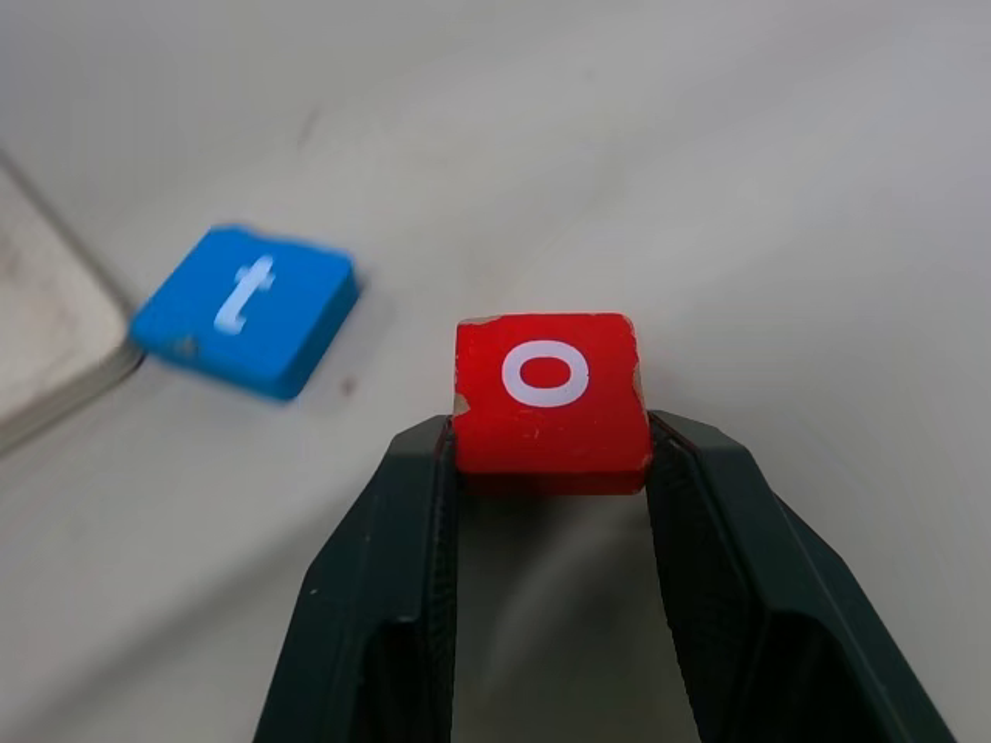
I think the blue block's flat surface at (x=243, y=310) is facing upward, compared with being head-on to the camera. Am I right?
Yes.
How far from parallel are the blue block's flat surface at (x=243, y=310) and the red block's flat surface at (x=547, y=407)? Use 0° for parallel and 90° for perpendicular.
6°.
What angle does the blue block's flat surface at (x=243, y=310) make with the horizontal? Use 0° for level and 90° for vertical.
2°.
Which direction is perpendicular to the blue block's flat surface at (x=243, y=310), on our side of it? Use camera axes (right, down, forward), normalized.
x=0.01, y=-0.53, z=-0.85
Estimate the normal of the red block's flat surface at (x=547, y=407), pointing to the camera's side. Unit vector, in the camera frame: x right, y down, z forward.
x=-0.06, y=-0.59, z=-0.80
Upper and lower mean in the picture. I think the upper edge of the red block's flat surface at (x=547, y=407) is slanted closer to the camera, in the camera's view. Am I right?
No.
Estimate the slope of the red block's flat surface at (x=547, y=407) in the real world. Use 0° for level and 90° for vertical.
4°.
